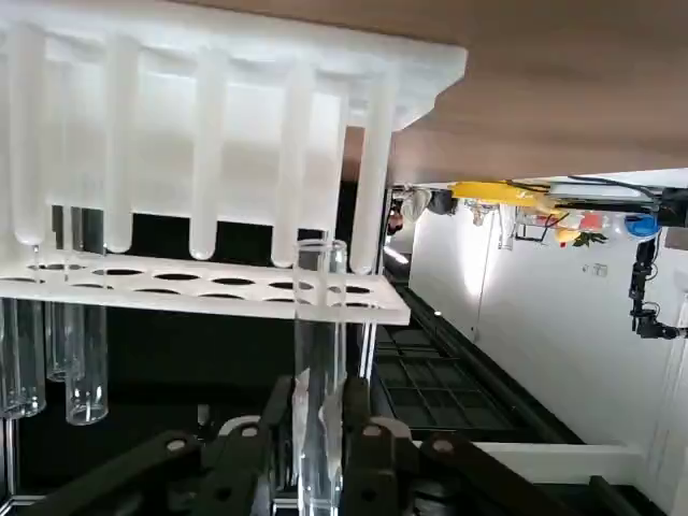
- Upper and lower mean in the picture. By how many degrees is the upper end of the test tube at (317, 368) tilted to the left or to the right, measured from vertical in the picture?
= right by 1 degree
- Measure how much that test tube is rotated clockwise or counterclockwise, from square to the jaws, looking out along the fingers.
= CW by 2 degrees
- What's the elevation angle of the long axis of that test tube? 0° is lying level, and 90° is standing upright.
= 84 degrees
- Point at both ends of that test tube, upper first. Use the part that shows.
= (319, 240) and (315, 515)
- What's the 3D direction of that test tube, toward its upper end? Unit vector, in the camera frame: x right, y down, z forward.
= (0.02, -1.00, -0.05)
